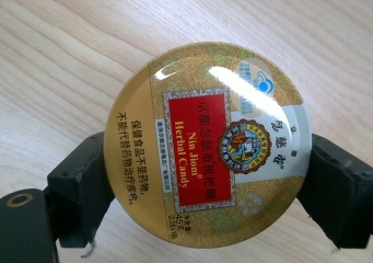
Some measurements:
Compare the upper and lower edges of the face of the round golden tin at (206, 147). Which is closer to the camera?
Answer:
upper
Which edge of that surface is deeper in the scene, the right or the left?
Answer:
right
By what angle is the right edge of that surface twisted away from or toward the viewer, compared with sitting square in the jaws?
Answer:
3° away
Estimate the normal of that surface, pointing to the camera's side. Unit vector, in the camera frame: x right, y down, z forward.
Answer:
(0.08, 0.16, -0.98)
